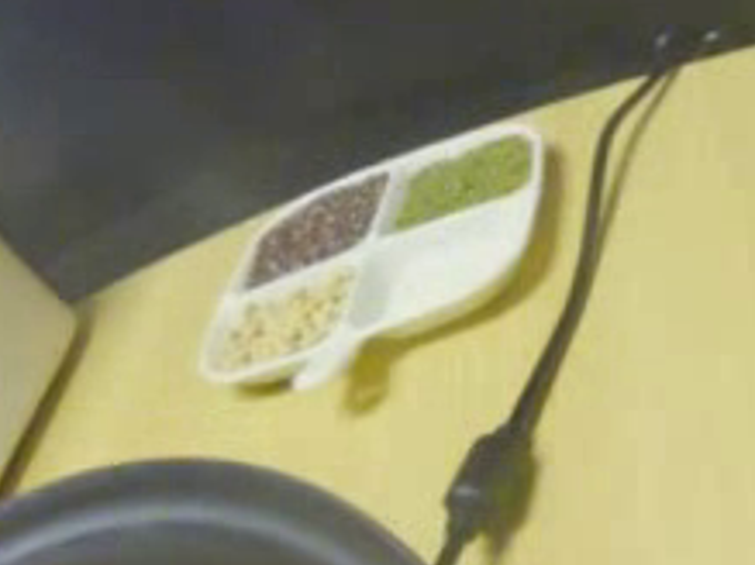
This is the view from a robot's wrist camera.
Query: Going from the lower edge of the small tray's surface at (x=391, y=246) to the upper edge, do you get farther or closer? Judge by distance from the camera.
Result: farther
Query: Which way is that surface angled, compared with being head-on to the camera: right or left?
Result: left
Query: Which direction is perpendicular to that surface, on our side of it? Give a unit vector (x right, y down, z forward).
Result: (-0.49, -0.72, -0.50)
